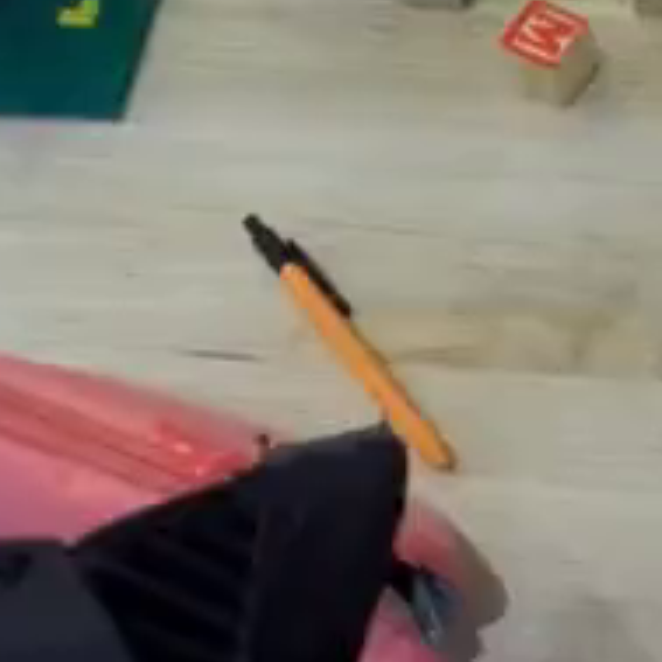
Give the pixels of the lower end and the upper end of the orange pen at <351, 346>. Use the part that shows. <446, 472> and <253, 214>
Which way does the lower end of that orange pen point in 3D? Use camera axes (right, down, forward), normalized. (0.50, 0.70, -0.50)
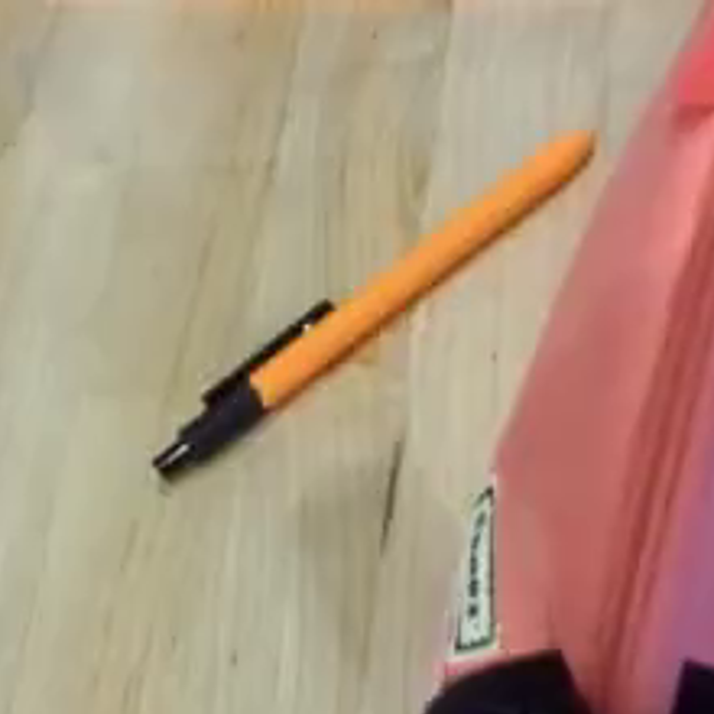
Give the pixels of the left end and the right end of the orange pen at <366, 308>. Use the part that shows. <155, 464> and <595, 139>
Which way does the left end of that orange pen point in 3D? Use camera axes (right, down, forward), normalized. (-0.80, 0.58, -0.17)
